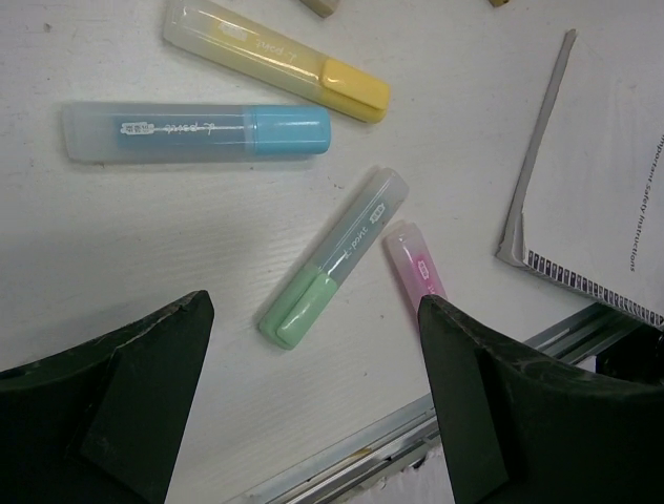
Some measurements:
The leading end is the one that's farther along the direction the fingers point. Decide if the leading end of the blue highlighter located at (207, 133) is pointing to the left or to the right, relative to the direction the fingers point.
to the right
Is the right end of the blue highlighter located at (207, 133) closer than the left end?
no
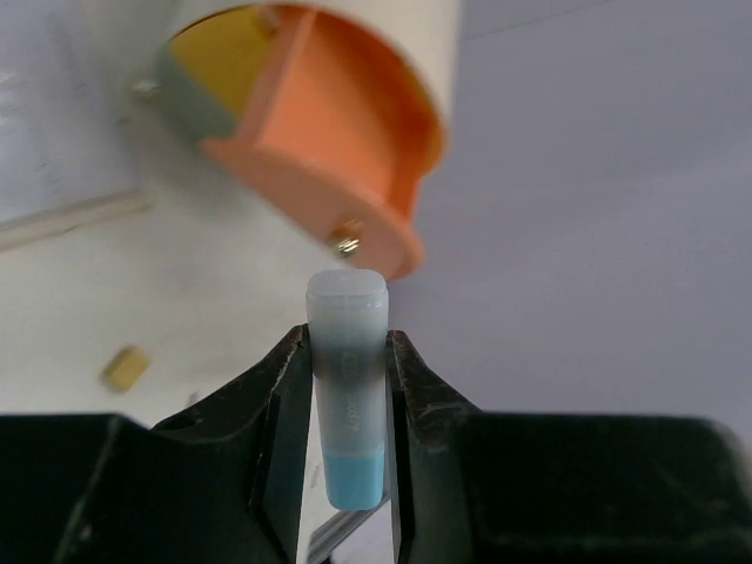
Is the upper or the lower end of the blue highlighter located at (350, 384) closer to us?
the upper end
